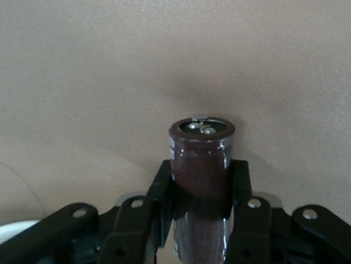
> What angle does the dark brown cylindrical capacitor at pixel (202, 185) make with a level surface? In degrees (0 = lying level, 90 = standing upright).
2°
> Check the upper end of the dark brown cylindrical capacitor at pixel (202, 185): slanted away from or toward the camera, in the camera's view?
toward
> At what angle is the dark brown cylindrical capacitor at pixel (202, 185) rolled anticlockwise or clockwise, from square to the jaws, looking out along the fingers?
clockwise by 2°
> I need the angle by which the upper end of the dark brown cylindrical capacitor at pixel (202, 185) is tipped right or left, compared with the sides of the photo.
0°
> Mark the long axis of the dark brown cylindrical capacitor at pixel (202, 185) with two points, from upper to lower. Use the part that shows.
(203, 117) and (202, 263)
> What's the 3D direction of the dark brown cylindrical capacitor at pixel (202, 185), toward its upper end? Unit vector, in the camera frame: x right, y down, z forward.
x=-0.02, y=-0.96, z=-0.29
